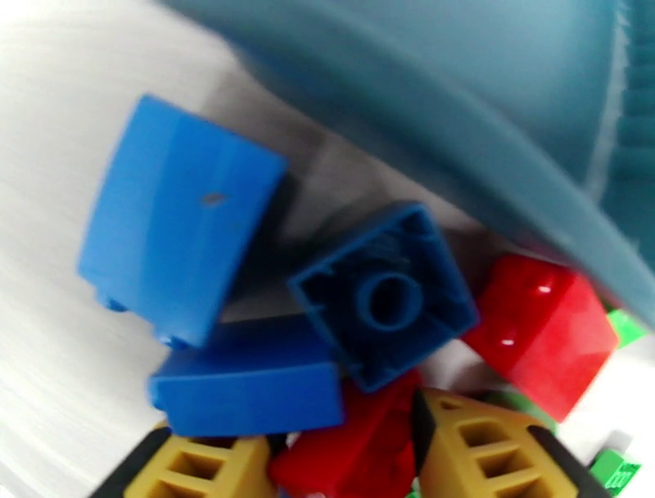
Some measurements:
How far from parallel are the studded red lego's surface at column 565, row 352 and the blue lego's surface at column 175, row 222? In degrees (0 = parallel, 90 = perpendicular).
5°.

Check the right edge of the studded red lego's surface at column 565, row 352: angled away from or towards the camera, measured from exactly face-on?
Away from the camera.

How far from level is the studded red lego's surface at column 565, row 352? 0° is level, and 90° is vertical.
2°.

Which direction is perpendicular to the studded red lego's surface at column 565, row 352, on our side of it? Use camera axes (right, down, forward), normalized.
x=0.08, y=0.13, z=-0.99

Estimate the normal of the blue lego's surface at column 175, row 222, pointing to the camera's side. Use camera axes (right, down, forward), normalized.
x=0.15, y=0.09, z=-0.98

